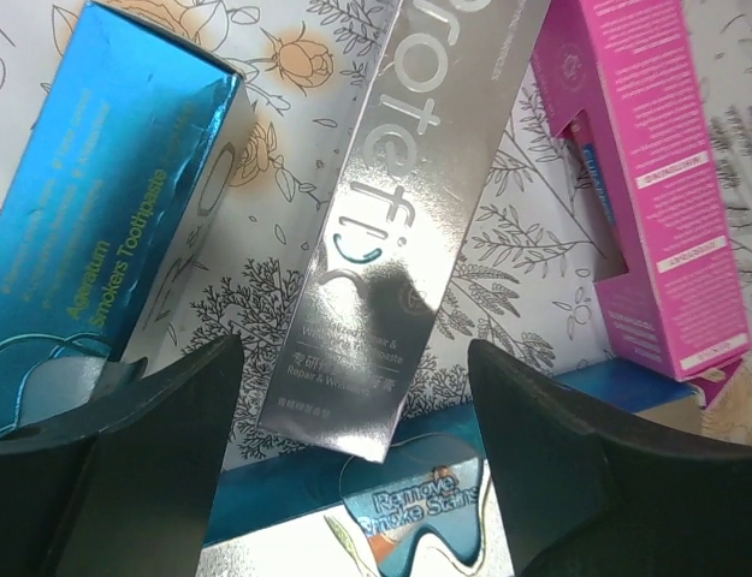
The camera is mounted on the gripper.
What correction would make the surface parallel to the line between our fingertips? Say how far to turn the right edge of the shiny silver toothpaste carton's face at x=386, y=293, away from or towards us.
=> Turn it towards us by 6 degrees.
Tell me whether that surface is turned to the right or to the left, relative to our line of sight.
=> Right.
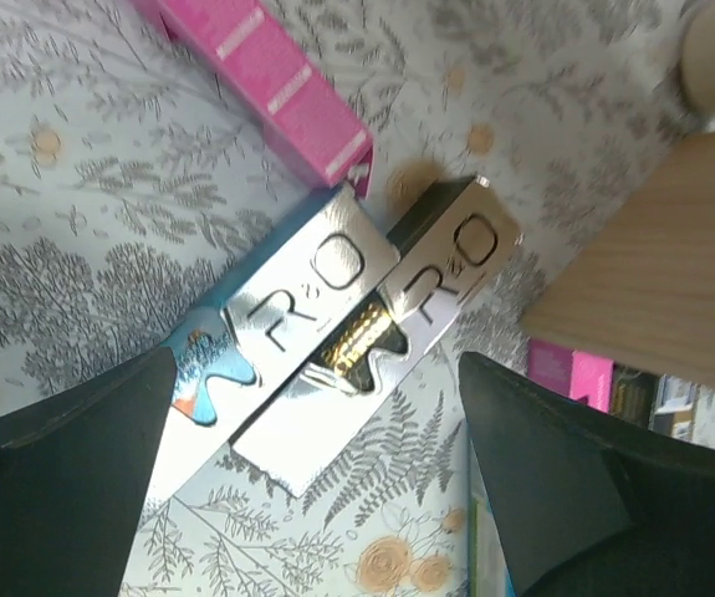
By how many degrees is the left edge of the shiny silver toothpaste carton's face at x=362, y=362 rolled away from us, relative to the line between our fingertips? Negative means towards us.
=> -18
